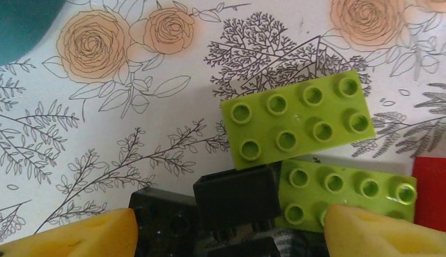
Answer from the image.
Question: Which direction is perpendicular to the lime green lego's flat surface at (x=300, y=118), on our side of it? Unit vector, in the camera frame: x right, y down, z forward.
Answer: [-0.03, -0.06, -1.00]

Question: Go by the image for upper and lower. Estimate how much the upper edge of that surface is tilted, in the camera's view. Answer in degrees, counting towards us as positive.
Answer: -6

